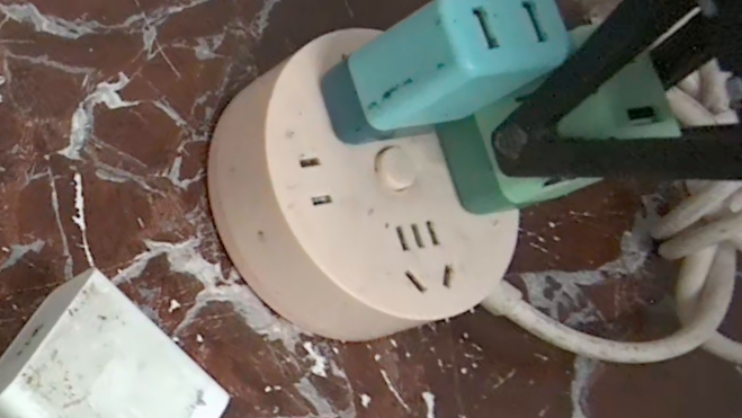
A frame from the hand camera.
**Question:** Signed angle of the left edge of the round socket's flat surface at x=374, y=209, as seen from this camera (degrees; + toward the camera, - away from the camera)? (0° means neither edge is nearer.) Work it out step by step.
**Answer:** Normal (right, down, forward): x=0.70, y=-0.32, z=-0.64
Result: 48

